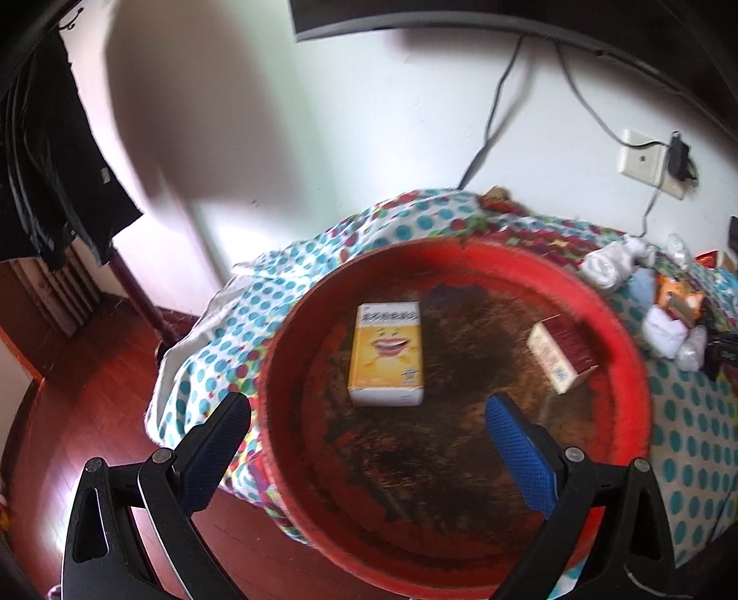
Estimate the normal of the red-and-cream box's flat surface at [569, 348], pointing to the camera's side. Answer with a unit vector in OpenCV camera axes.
[-0.13, -0.73, -0.67]
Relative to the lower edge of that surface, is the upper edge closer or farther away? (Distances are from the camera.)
farther away
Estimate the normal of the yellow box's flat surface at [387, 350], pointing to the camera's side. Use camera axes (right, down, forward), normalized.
[-0.11, -0.72, -0.68]
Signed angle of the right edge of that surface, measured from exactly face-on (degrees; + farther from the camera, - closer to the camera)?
-5
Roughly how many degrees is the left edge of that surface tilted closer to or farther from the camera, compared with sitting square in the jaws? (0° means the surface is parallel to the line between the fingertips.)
8° farther from the camera
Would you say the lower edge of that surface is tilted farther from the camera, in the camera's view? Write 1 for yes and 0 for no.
0
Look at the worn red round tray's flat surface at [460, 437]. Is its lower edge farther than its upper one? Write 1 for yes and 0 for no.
0
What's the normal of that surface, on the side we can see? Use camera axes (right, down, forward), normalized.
[-0.10, -0.73, -0.68]
